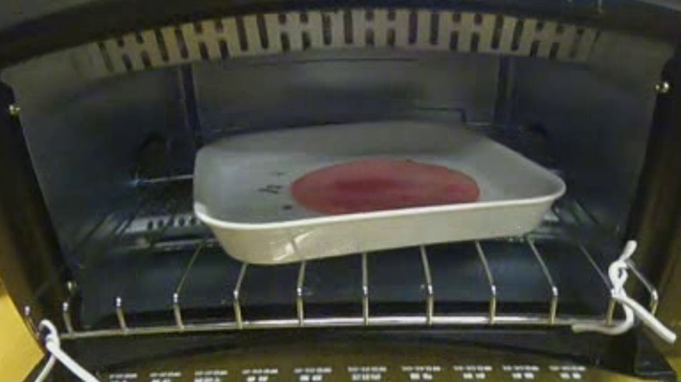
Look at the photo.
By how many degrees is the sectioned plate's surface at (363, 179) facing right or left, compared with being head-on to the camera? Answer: 4° left
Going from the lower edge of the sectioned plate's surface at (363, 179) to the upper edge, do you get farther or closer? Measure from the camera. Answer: Farther
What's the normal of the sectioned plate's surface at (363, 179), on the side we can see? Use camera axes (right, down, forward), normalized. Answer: (-0.06, -0.88, -0.47)
